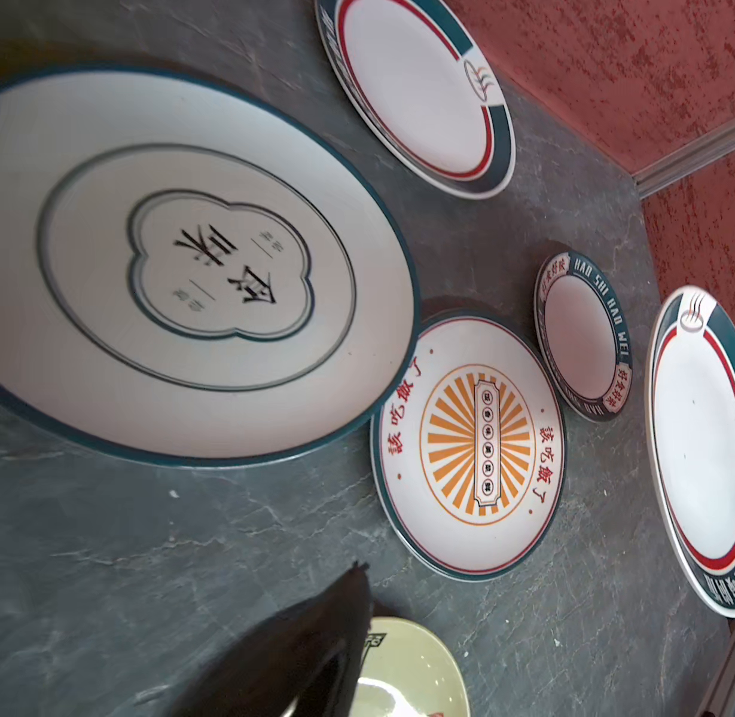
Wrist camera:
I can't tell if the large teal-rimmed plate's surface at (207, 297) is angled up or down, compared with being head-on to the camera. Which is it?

Up

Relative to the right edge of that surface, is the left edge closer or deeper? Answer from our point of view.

Closer

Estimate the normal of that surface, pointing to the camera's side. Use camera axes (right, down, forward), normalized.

[0.42, -0.24, -0.87]

